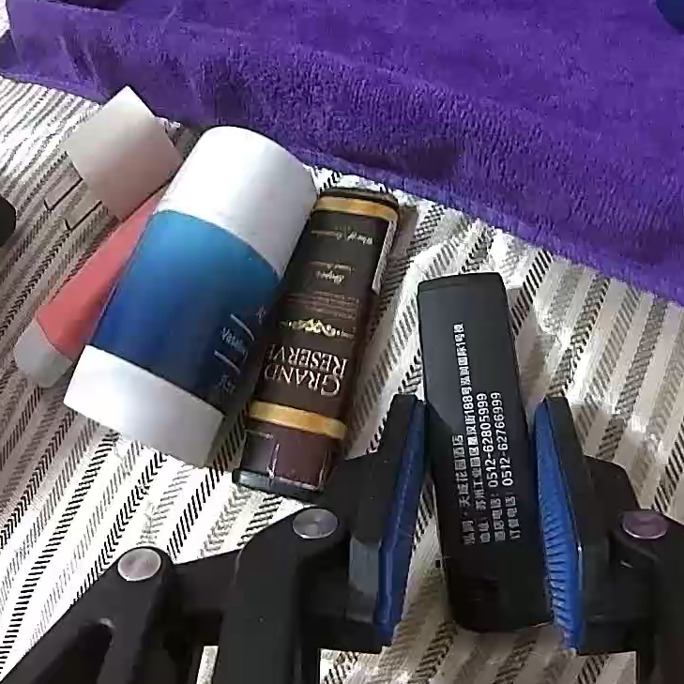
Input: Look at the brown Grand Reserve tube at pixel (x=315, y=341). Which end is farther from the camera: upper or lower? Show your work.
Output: Ends: upper (x=357, y=186); lower (x=281, y=497)
Axis, lower to upper (right, down, forward): [0.22, -0.93, 0.29]
Result: the upper end
